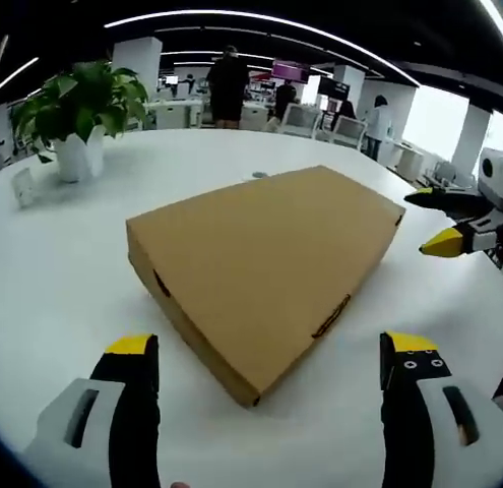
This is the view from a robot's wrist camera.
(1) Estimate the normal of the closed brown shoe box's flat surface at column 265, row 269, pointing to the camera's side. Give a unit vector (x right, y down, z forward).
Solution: [0.12, -0.75, -0.65]
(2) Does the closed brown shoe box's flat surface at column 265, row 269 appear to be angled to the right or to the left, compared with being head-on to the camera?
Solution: right
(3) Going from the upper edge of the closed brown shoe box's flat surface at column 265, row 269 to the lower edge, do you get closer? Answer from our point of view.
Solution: yep
